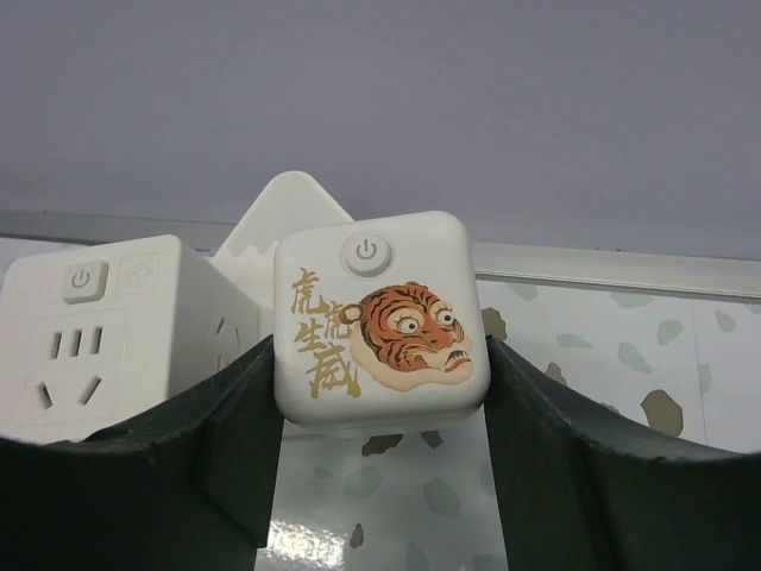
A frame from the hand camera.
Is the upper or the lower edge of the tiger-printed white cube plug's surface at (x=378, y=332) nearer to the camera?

The lower edge

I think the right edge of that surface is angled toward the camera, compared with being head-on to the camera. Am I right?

Yes

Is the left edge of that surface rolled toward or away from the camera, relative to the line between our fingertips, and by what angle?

7 degrees away from the camera

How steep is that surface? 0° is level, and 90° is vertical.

10 degrees

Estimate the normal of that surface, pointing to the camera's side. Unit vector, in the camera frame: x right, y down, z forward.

(-0.14, -0.40, -0.90)

